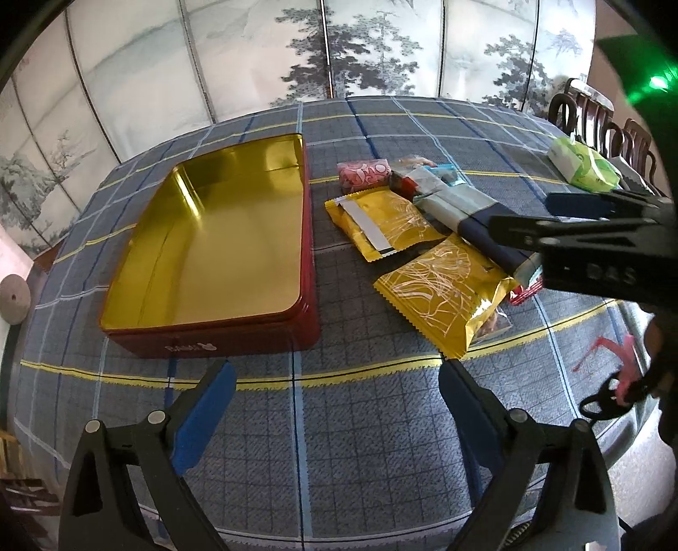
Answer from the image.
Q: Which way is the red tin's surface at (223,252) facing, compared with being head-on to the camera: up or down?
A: up
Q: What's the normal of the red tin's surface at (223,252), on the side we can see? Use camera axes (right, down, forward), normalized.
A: [-0.06, -0.57, -0.82]
